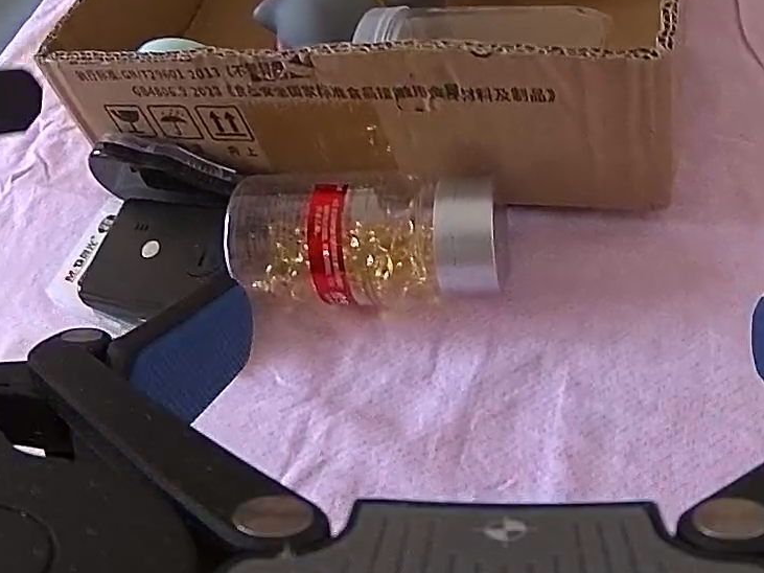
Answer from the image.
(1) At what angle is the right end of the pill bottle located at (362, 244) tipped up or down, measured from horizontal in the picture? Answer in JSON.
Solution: {"direction": "none", "degrees": 0}
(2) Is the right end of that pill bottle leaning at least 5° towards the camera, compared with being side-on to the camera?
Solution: Yes.
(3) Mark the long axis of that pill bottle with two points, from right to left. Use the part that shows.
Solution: (500, 243) and (224, 242)
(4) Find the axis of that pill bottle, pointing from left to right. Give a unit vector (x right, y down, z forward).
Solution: x=0.97, y=0.00, z=-0.24
